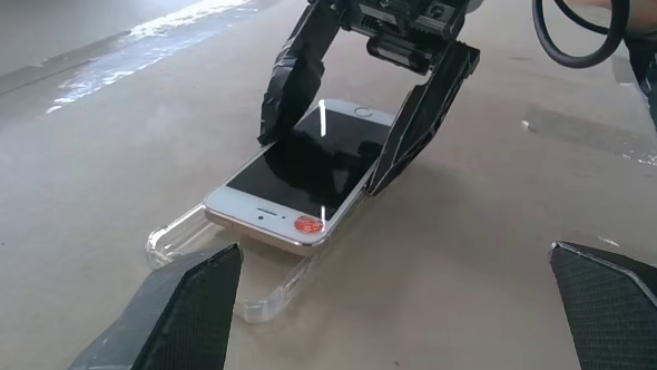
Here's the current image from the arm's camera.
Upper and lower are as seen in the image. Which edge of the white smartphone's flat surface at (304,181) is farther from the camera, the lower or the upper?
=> the upper edge
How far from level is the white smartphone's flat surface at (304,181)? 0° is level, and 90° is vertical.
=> 2°
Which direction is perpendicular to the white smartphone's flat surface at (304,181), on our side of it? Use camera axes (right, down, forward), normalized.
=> x=0.02, y=-0.79, z=-0.62
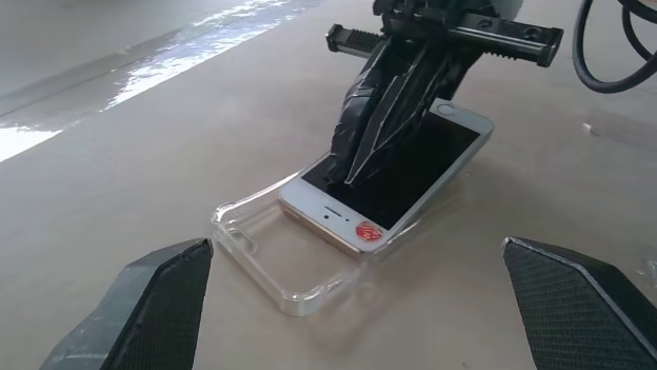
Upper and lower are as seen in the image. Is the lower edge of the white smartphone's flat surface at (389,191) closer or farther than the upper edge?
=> closer
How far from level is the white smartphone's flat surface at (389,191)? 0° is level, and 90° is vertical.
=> 11°
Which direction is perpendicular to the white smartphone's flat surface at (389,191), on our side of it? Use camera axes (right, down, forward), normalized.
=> x=0.00, y=-0.65, z=-0.76
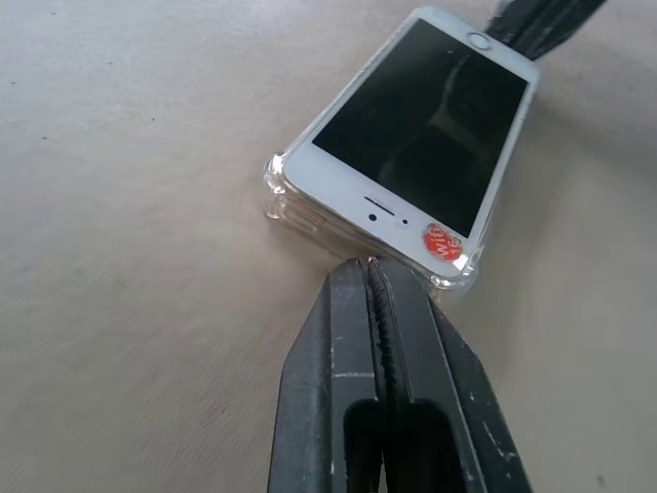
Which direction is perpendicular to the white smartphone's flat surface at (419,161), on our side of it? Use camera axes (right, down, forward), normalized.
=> x=0.27, y=-0.43, z=-0.86
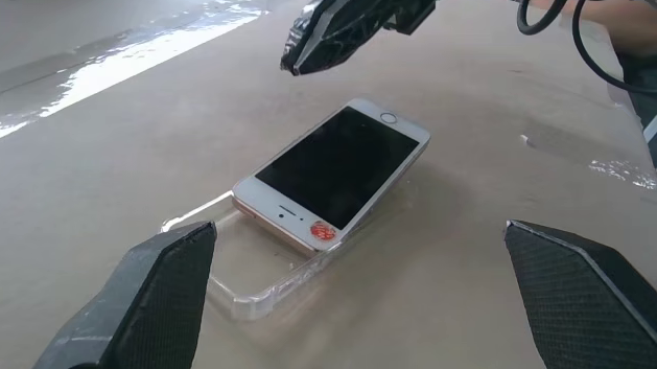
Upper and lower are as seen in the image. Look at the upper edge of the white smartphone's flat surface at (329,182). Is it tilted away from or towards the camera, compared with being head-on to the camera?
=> away from the camera
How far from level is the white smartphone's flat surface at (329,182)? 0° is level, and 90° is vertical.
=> 7°
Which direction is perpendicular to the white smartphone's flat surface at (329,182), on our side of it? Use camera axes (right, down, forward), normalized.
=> x=0.12, y=-0.68, z=-0.72
